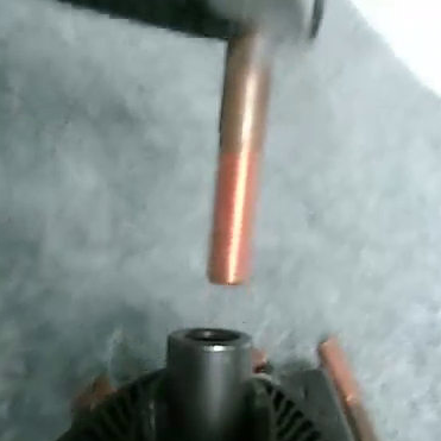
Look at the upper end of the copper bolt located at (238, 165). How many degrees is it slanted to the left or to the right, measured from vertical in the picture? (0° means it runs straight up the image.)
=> right by 6 deg
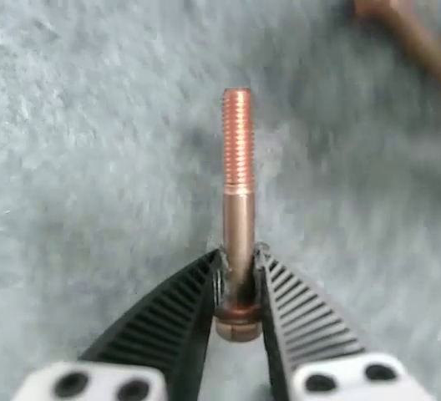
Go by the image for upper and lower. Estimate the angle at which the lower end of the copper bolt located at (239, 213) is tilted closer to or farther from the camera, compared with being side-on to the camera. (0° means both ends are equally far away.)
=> farther by 4 deg
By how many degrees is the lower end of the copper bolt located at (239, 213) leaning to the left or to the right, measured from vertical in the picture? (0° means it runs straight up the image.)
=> 0 deg
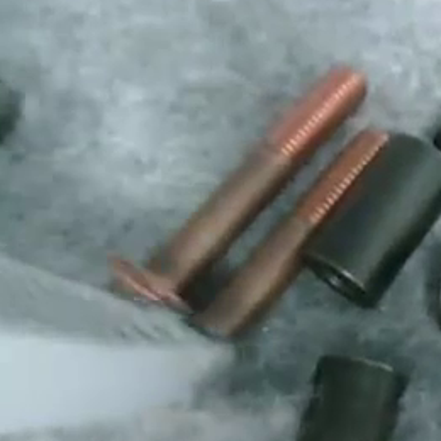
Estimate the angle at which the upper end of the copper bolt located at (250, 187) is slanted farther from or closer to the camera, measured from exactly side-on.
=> farther by 13 deg
